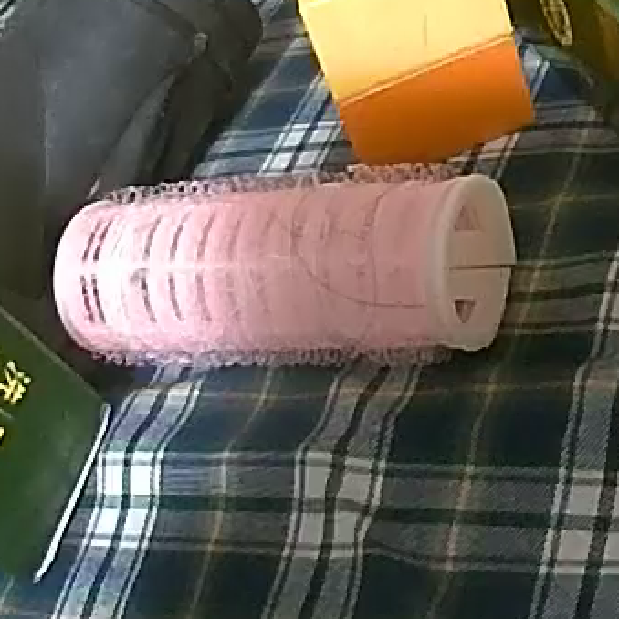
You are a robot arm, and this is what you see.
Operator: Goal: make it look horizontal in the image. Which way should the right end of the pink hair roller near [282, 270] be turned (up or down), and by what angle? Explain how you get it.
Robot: Ends: right [513, 255]; left [54, 291]
Result: turn it down by 5 degrees
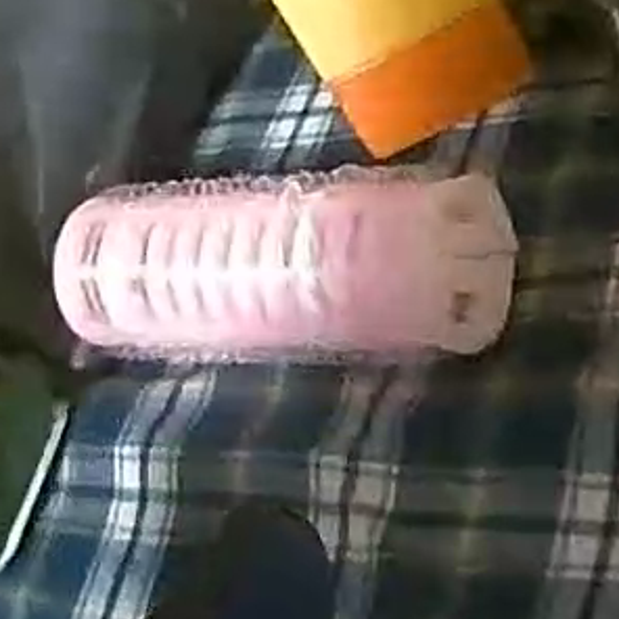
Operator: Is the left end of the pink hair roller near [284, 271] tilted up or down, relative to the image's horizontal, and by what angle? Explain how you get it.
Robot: Ends: left [54, 286]; right [515, 254]
Result: down by 4 degrees
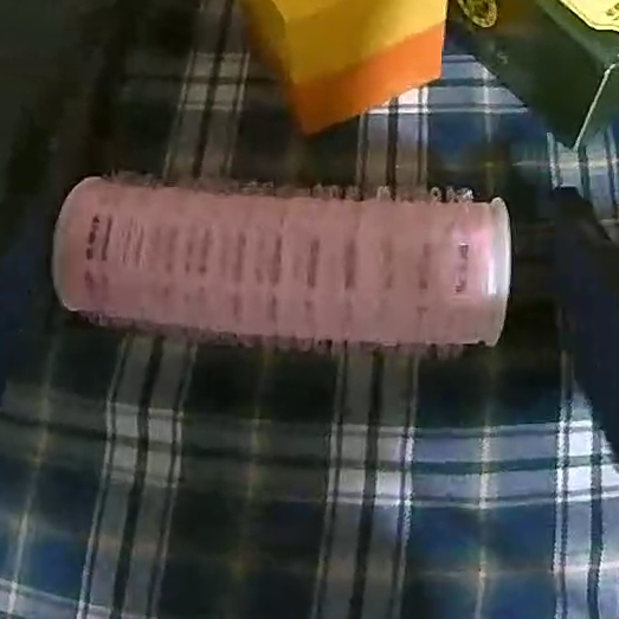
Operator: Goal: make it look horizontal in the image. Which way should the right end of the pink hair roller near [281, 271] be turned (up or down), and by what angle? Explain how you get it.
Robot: Ends: right [511, 274]; left [52, 249]
Result: turn it up by 3 degrees
